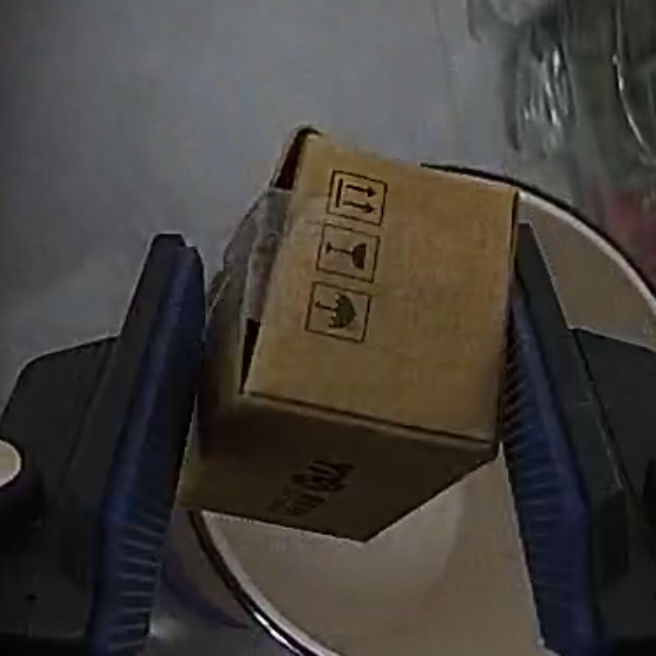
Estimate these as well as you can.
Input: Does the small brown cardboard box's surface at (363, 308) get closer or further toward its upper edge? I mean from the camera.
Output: Further.
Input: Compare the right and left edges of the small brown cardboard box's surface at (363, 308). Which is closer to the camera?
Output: The left edge.
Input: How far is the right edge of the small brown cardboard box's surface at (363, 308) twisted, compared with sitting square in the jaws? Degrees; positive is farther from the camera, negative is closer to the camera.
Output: 12
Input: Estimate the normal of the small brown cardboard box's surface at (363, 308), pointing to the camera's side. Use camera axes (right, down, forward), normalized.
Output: [0.22, -0.25, -0.94]
